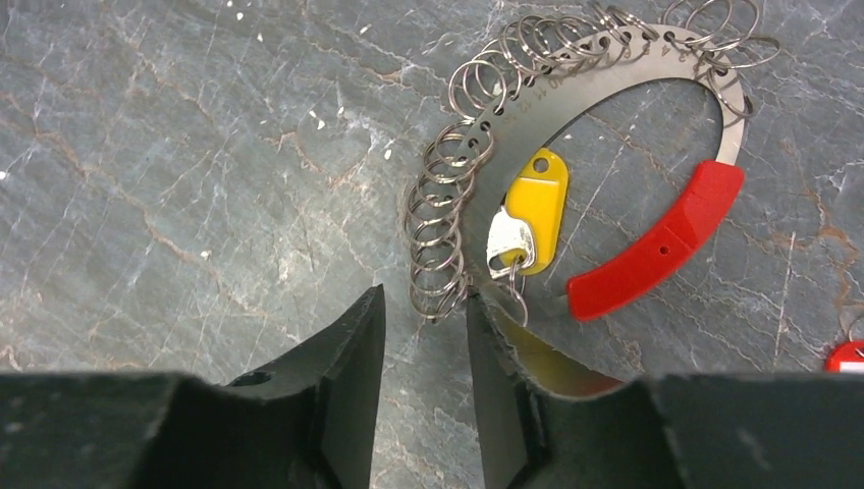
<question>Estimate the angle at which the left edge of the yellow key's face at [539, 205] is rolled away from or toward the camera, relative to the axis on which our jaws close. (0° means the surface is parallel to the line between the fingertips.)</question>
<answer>Away from the camera by 10 degrees</answer>
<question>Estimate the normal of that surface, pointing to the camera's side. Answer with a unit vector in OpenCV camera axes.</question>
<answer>x=-0.16, y=-0.03, z=-0.99</answer>
